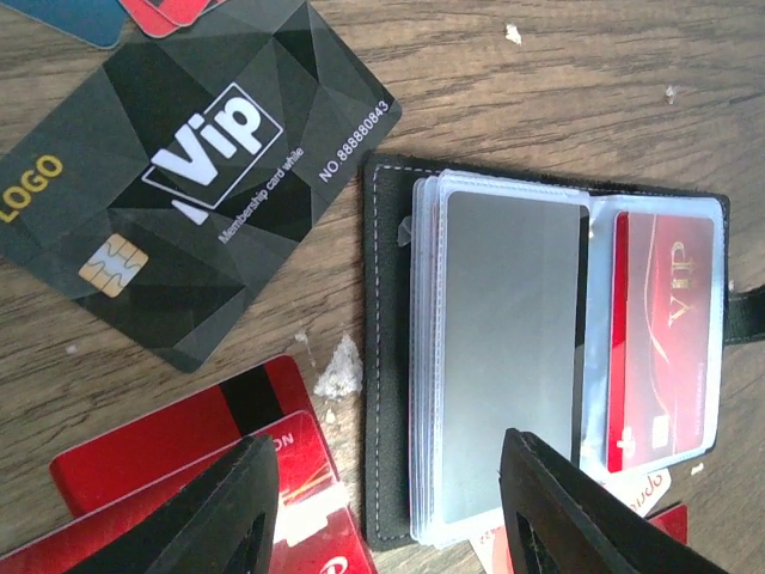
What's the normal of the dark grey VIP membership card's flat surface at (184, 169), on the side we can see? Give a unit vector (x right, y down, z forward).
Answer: x=0.43, y=0.04, z=-0.90
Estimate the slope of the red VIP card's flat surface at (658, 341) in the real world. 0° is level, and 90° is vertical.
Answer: 0°.
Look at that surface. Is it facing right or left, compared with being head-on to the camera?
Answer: Right.
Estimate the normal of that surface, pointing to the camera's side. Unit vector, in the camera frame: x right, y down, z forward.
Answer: x=0.44, y=0.05, z=-0.90
